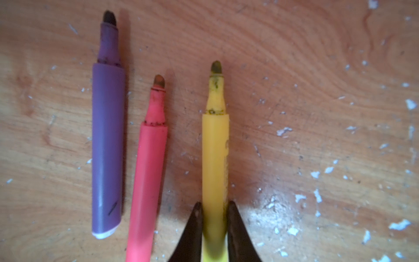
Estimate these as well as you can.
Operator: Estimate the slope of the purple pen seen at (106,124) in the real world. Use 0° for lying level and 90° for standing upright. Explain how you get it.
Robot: Ends: upper (108,10); lower (105,237)
Axis, lower to upper (right, down, forward): (0.11, -0.98, -0.17)
Up: (-0.08, 0.18, -0.98)
Result: 1 deg
